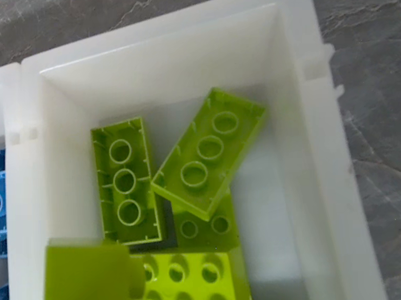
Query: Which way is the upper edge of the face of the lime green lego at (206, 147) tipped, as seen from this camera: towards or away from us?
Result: Away.
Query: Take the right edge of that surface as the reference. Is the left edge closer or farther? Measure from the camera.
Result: Farther.
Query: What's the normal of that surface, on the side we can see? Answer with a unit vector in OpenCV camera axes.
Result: (-0.15, -0.41, -0.90)
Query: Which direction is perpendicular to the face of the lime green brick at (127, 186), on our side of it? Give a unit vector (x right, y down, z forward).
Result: (-0.02, -0.15, -0.99)
